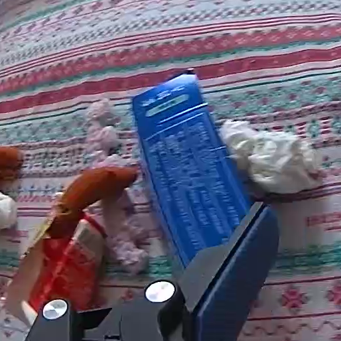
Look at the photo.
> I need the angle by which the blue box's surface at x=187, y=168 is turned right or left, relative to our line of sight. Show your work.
Normal (right, down, forward): (-0.38, -0.49, -0.79)
Result: Left by 23 degrees
